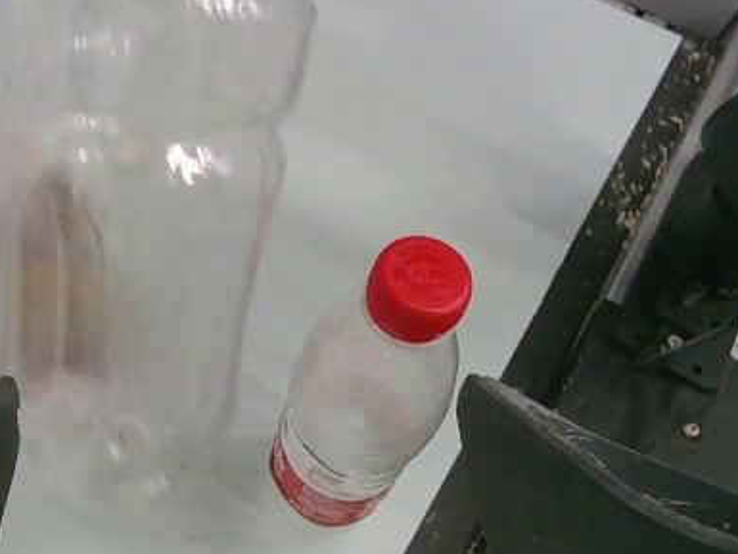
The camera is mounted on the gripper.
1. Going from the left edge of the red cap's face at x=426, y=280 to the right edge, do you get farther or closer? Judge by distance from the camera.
Farther.
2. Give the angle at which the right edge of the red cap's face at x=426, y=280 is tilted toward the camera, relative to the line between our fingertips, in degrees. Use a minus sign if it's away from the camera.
-3
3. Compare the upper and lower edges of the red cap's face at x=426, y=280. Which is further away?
Upper.
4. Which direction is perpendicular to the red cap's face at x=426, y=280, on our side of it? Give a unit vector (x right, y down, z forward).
[0.19, -0.48, -0.86]
